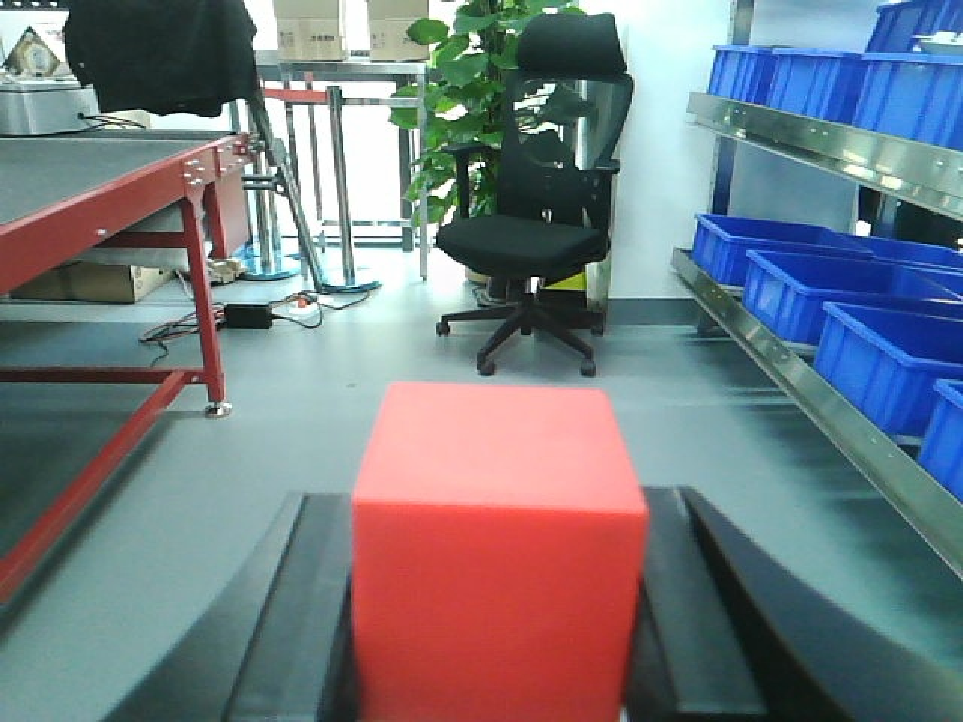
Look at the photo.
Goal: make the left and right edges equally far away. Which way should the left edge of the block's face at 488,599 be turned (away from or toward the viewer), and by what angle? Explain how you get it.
Normal (right, down, forward): [0.00, 0.34, -0.94]
Result: Turn it 1 degree away from the viewer
